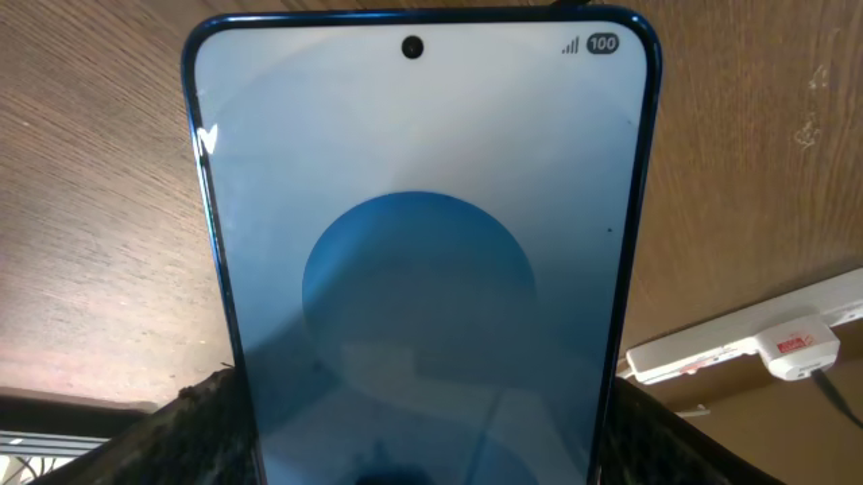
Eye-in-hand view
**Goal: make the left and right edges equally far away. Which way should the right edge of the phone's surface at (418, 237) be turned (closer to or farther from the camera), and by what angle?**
turn it farther from the camera by 6°

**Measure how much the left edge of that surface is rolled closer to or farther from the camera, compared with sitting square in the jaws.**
farther from the camera by 4°

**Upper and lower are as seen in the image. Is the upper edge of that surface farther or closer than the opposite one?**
closer

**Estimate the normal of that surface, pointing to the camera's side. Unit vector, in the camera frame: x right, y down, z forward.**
x=-0.07, y=0.33, z=-0.94

